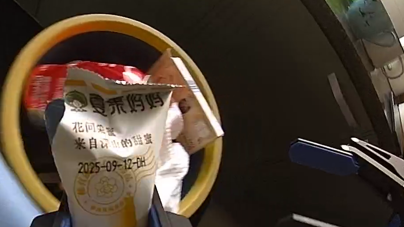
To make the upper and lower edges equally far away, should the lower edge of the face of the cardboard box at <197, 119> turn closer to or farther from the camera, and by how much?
turn it closer to the camera by 7 deg
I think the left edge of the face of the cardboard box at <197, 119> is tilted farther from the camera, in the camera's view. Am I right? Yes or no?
yes
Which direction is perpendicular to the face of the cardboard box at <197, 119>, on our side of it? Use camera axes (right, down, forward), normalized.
(-0.32, 0.10, -0.94)
